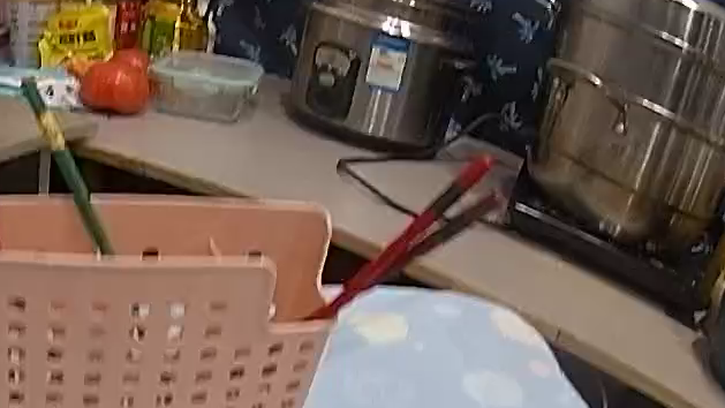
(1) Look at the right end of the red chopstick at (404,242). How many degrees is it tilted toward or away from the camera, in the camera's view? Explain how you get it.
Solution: Ends: right (491,159); left (316,326)
Axis, left to right (right, down, forward): x=0.68, y=-0.70, z=-0.24
Result: toward by 14 degrees
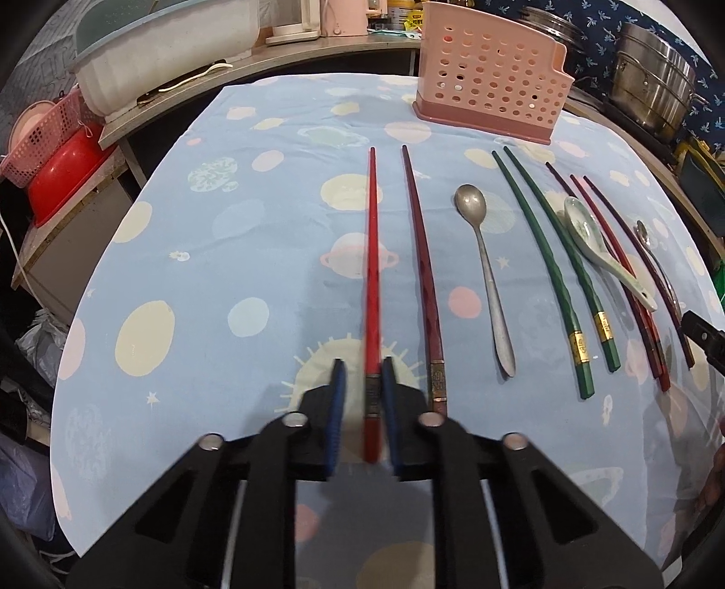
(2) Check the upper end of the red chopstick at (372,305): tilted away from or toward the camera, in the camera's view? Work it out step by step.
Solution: Ends: upper (372,147); lower (371,463)
Axis, lower to upper (right, down, forward): x=0.02, y=-0.85, z=0.52
Result: away
